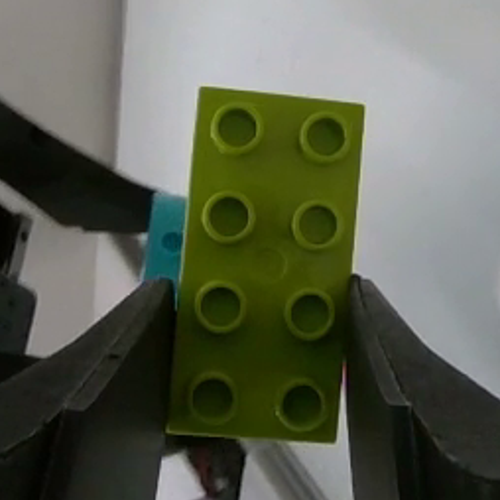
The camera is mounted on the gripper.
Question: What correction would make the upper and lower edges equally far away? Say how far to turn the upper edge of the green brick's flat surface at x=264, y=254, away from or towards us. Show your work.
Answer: Normal (right, down, forward): (0.01, -0.07, -1.00)
Result: turn it 3° towards us

